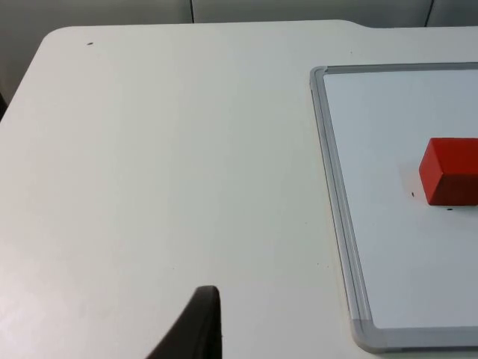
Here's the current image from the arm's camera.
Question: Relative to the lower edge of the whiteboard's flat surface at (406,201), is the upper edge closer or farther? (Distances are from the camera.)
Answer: farther

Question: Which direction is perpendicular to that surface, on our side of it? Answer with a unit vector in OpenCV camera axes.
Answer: x=-0.05, y=-0.67, z=-0.74

